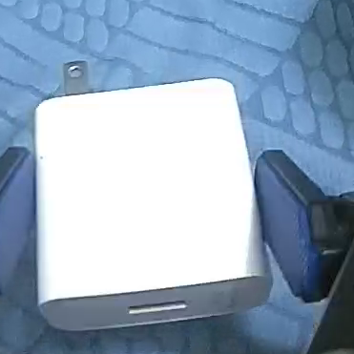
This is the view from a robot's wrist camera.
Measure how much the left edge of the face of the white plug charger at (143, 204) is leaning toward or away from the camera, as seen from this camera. away by 7°
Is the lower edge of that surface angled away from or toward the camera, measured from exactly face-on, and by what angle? toward by 21°
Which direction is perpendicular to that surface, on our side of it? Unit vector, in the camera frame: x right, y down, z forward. x=-0.07, y=-0.40, z=-0.92
